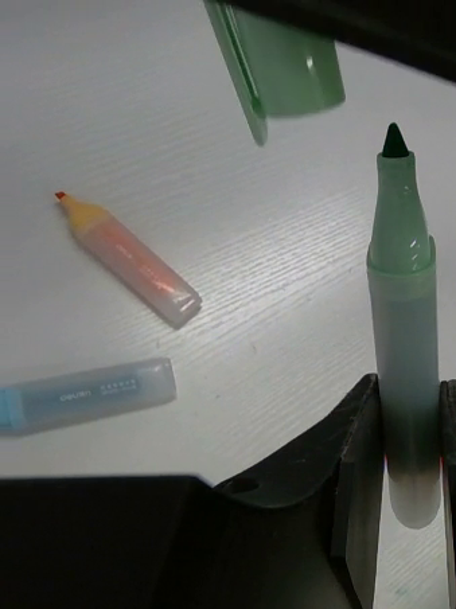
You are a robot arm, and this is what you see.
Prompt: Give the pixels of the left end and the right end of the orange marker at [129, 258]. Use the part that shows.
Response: [56, 193] and [192, 316]

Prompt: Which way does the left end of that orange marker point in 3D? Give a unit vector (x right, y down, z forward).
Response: x=-0.70, y=-0.69, z=0.17

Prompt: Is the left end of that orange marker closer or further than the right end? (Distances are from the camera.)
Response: further

